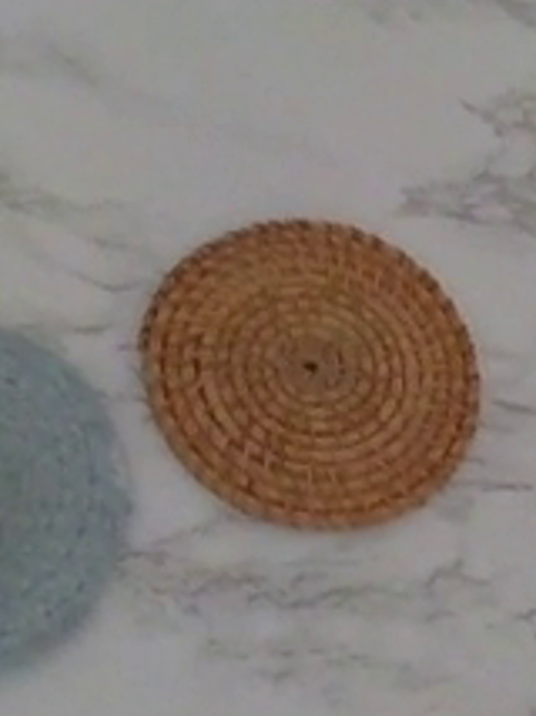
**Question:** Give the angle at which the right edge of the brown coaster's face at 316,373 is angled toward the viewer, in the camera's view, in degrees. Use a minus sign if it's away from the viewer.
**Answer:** -14

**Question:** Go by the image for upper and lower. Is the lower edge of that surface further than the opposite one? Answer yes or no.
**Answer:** No.

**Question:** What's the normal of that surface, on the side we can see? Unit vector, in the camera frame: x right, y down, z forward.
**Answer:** [0.18, -0.46, -0.87]

